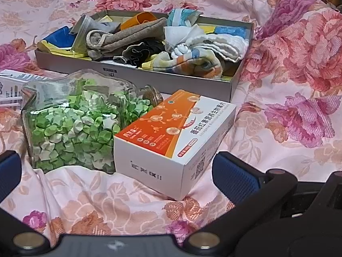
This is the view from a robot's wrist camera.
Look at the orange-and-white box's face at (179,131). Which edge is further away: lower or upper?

the upper edge

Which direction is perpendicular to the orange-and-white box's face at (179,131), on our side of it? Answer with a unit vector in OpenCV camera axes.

x=0.04, y=-0.85, z=-0.53

